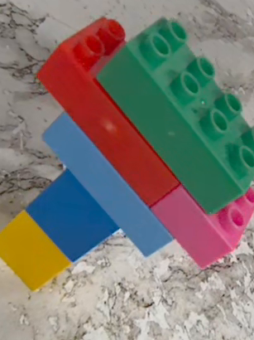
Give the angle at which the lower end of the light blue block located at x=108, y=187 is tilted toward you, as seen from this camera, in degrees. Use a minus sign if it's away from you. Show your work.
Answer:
Ends: lower x=162, y=250; upper x=52, y=123
Axis, upper to lower (right, down, forward): x=0.66, y=0.74, z=0.13
Result: -8
